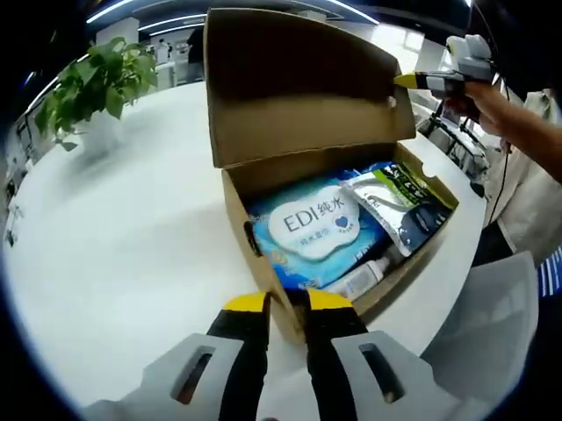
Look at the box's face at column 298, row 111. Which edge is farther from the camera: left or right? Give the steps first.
Normal (right, down, forward): (0.41, 0.31, -0.86)
Result: Right.
